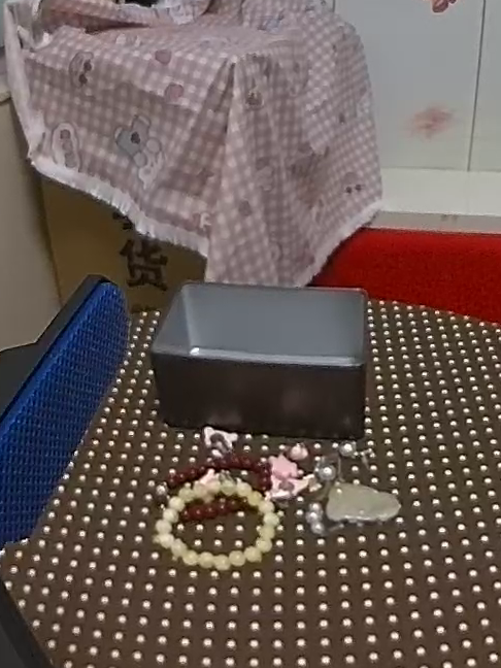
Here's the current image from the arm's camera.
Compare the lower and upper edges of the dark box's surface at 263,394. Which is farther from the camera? the lower edge
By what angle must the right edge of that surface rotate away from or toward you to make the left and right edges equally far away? turn it away from me by 12°
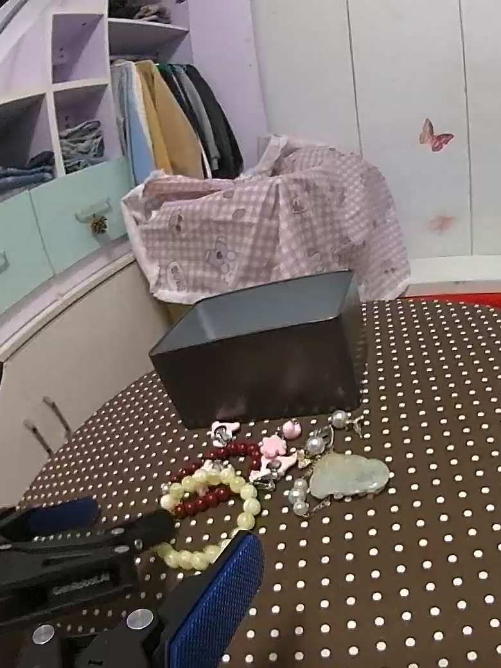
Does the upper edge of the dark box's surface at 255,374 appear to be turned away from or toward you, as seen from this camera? toward me
